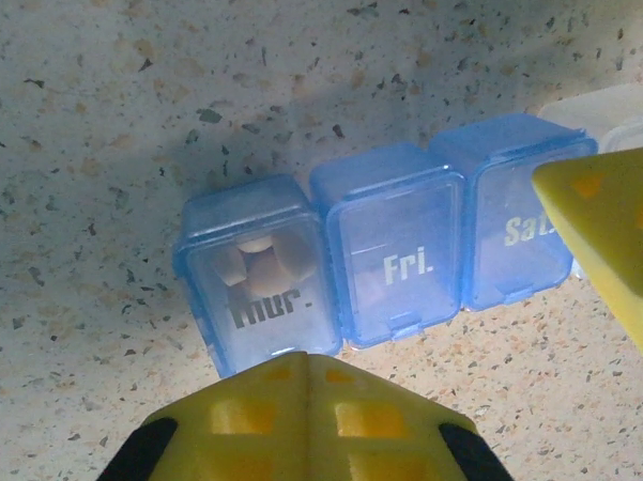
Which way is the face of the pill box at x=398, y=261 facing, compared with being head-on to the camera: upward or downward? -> Downward
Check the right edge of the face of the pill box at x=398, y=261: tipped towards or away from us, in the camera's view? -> Away from us
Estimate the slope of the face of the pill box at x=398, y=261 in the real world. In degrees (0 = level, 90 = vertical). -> 6°
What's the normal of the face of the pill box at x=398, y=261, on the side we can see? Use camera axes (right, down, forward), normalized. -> [0.23, 0.46, -0.86]
